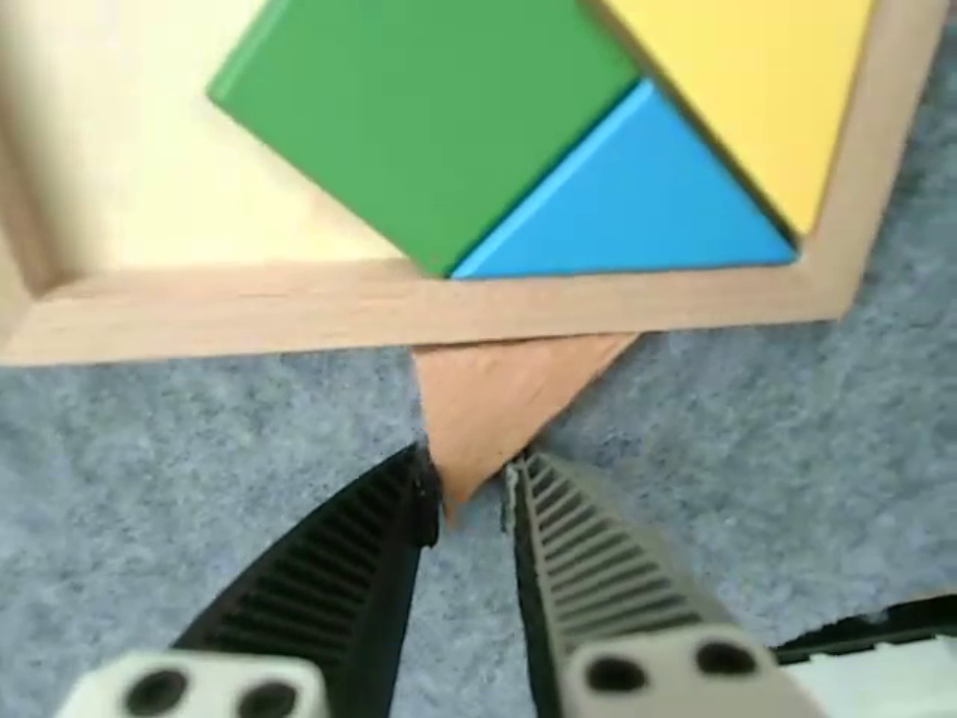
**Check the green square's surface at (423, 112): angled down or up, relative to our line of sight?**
Down.

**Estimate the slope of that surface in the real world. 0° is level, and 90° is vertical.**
2°.

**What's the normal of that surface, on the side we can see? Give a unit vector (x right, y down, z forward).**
x=0.05, y=0.55, z=-0.83

